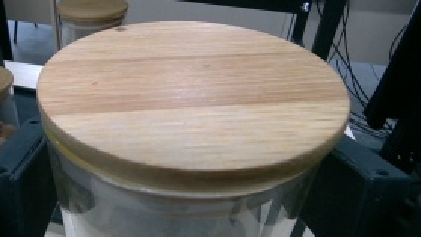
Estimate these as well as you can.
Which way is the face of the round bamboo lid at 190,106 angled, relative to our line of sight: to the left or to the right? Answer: right
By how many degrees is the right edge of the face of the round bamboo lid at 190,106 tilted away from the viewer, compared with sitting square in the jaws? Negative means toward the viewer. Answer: 0
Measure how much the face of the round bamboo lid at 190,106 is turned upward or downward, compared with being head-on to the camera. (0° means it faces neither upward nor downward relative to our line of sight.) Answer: up by 55 degrees
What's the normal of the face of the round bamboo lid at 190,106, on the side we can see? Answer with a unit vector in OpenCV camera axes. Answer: (0.13, -0.80, -0.59)
